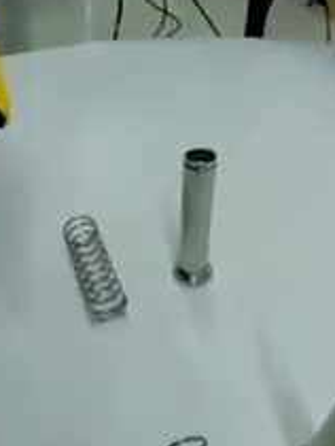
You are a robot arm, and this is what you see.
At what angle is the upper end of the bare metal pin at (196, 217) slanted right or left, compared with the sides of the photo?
4° right

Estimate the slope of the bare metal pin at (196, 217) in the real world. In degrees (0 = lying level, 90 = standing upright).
87°

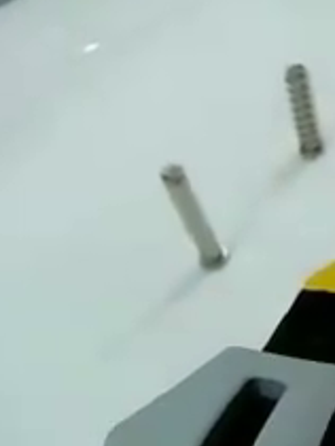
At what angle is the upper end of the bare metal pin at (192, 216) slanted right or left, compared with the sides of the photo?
26° left

